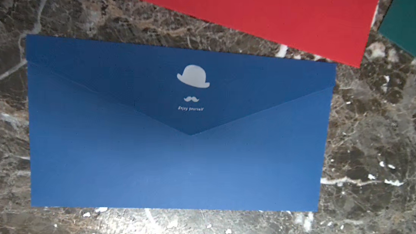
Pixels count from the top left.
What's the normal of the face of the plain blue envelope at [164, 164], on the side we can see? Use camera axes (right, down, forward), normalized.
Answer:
[0.19, 0.04, -0.98]
